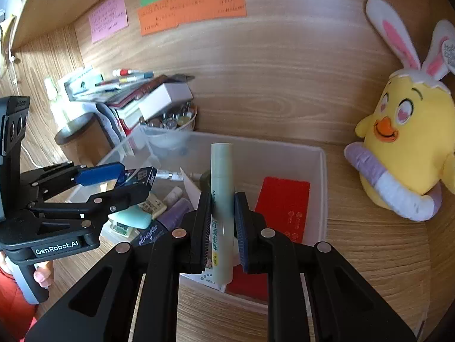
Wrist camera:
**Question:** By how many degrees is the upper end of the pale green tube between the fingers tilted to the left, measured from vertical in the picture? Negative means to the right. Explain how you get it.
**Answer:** Ends: upper <223, 143>; lower <221, 284>
Result: -1

